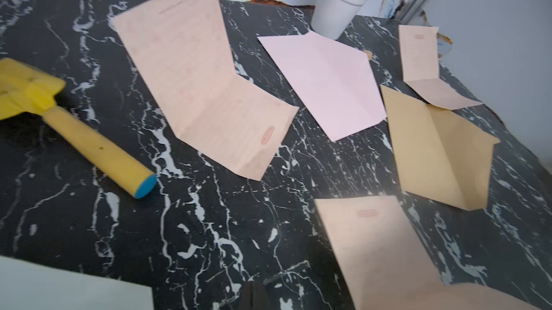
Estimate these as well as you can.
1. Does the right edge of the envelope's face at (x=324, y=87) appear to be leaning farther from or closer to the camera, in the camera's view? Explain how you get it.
Normal (right, down, forward): x=0.31, y=-0.53, z=-0.79
Result: farther
